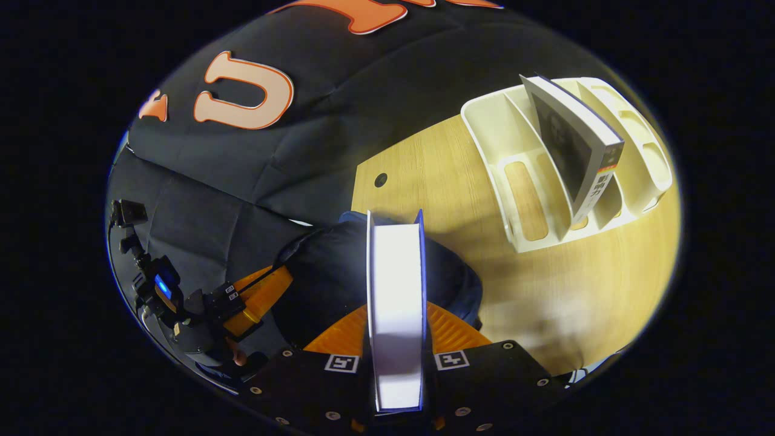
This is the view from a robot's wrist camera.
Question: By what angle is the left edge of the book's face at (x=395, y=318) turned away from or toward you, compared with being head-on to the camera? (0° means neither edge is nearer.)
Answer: away by 1°

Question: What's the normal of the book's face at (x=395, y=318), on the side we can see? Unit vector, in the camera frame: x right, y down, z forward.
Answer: (-0.06, -0.39, -0.92)

